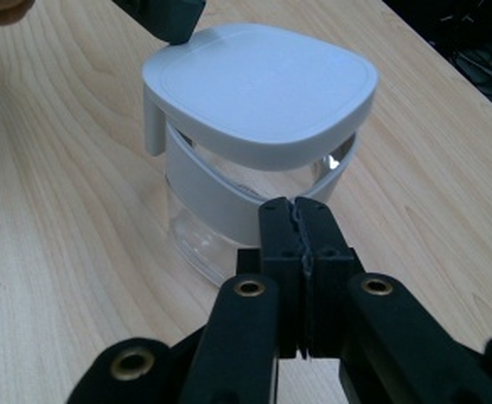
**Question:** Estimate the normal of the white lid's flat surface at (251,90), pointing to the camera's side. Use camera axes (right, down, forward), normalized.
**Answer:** x=0.05, y=-0.59, z=-0.81

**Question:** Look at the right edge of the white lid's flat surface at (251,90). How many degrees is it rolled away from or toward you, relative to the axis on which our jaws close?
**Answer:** 4 degrees away.

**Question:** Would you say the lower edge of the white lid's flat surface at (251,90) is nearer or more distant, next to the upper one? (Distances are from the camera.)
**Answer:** Nearer.

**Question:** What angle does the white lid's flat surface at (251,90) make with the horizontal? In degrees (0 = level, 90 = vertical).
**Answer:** 7 degrees.

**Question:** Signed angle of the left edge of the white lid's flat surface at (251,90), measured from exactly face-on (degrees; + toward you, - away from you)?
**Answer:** 6

